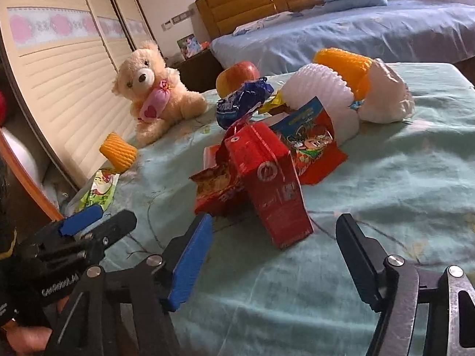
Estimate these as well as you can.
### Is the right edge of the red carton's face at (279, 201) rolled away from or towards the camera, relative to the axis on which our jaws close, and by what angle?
16 degrees away.

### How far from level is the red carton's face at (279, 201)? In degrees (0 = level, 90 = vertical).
89 degrees.

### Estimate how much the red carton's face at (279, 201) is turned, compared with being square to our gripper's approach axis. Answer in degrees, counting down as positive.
16

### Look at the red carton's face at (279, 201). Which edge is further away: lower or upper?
Lower.

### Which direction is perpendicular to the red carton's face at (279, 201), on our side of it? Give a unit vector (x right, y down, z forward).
(0.16, 0.57, -0.80)

